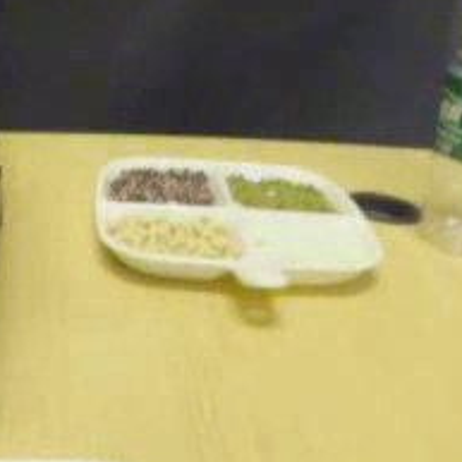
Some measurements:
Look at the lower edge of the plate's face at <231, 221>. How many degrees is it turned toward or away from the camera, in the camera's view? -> toward by 65 degrees
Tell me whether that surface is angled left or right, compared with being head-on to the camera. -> right
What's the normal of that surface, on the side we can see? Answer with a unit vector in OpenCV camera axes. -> x=0.10, y=-0.90, z=-0.43
